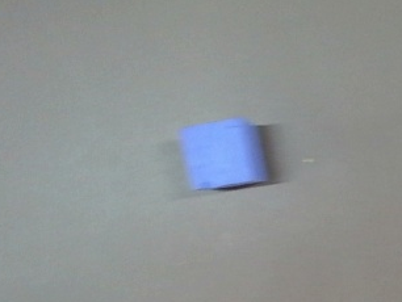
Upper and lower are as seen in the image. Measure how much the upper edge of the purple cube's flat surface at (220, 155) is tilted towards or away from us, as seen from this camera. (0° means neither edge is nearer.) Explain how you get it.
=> Normal (right, down, forward): (-0.29, -0.02, -0.96)
Result: 1 degree away
